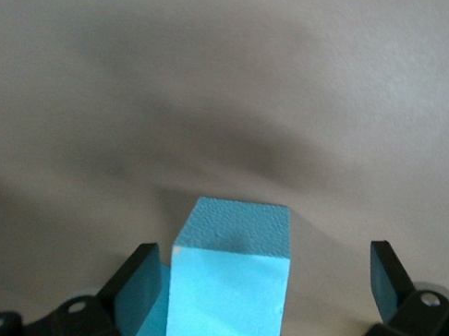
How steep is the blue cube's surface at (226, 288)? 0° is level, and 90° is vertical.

3 degrees

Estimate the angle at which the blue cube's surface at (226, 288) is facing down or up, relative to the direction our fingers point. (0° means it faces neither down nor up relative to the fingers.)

down by 1 degree

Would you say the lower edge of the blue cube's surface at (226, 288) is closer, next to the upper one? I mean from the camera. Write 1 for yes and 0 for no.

0

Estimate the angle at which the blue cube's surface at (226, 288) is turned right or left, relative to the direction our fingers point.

right by 1 degree

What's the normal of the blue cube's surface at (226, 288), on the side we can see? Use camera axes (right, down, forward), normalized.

x=-0.14, y=0.27, z=-0.95

